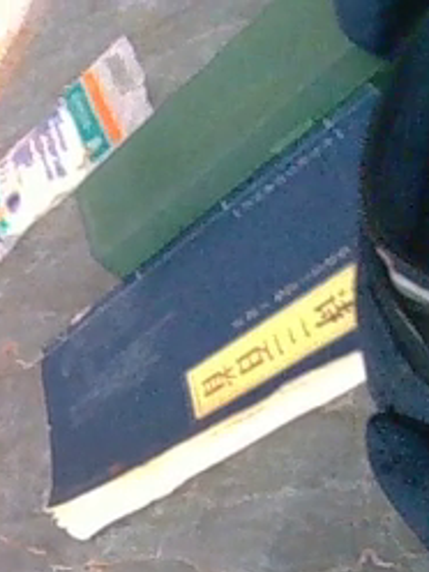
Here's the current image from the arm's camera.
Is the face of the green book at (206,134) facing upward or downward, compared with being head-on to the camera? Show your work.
Normal (right, down, forward): x=-0.60, y=-0.46, z=-0.66
Result: Up.
